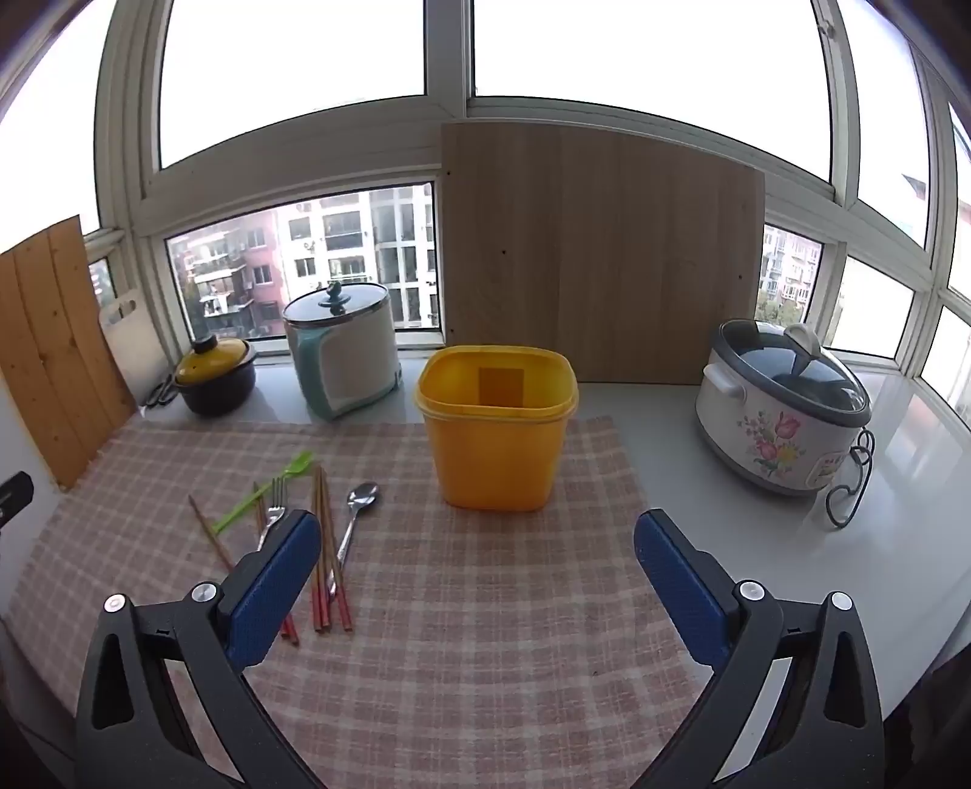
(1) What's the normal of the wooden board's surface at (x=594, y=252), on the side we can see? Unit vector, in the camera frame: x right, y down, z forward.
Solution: (-0.02, 0.42, -0.91)
